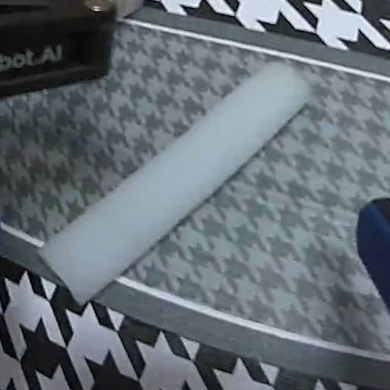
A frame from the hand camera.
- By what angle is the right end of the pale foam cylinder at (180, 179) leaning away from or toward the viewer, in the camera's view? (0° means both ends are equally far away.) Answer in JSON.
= {"direction": "away", "degrees": 15}
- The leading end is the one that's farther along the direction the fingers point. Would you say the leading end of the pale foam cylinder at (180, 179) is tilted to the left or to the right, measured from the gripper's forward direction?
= right
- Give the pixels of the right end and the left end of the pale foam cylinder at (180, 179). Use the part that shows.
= (297, 73) and (59, 280)
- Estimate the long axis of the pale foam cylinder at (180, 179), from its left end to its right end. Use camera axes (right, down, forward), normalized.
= x=0.72, y=-0.65, z=0.24
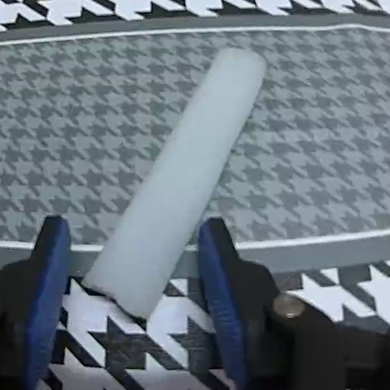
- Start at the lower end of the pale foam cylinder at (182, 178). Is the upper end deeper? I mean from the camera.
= yes
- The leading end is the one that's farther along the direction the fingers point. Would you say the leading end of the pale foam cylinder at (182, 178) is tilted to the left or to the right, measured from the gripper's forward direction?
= right
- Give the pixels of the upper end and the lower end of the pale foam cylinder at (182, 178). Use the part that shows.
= (247, 49) and (113, 304)
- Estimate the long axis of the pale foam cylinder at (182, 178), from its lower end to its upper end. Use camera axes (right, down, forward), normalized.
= x=0.41, y=-0.82, z=0.40
